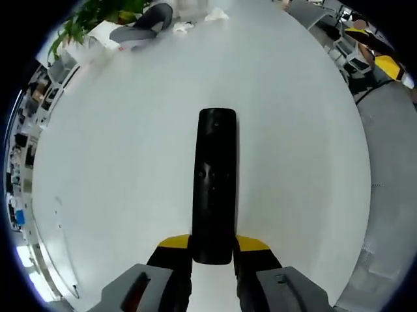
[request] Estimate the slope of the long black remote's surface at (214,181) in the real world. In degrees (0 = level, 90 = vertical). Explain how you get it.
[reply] Normal (right, down, forward): x=-0.08, y=-0.20, z=-0.98
Up: x=-0.10, y=-0.23, z=-0.97
Result: 2 degrees
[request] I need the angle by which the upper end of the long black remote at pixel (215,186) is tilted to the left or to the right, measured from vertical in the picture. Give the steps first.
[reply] Ends: upper (217,108); lower (213,264)
Result: 1 degree right
